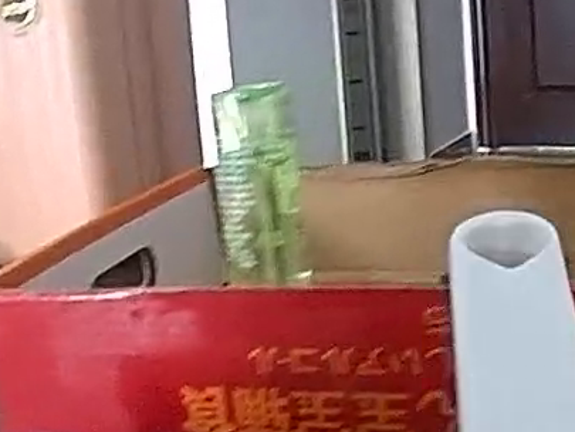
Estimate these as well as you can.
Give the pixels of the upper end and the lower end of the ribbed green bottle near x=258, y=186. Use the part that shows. x=253, y=84 and x=264, y=288
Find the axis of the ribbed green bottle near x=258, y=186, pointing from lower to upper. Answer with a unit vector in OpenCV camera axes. x=-0.06, y=-0.98, z=-0.16
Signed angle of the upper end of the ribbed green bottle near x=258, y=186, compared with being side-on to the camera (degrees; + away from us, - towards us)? -8
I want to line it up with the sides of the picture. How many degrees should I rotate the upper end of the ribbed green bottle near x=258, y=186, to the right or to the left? Turn it to the right by 3 degrees
